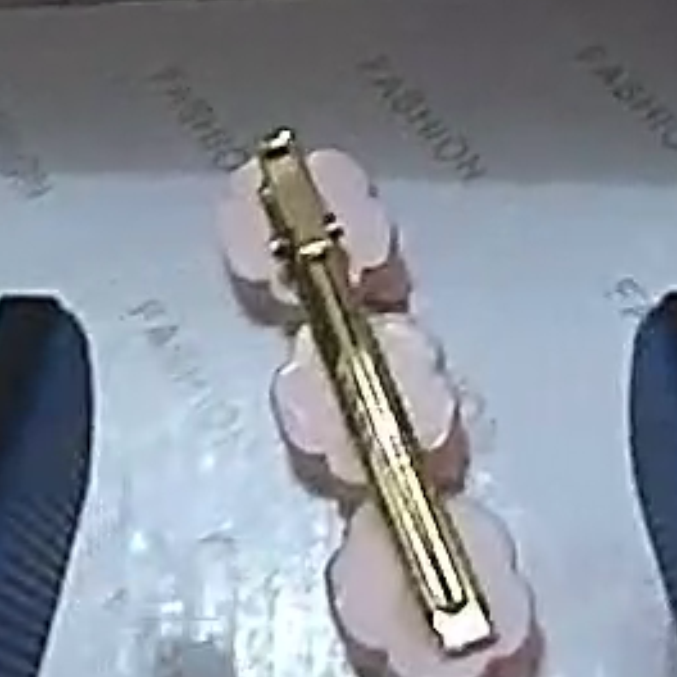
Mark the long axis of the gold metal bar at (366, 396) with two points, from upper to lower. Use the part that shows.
(264, 137) and (472, 652)
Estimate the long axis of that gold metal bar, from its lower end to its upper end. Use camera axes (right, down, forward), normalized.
(-0.33, -0.83, 0.44)
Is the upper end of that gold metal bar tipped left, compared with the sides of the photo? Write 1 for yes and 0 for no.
1
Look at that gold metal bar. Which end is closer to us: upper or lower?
the lower end
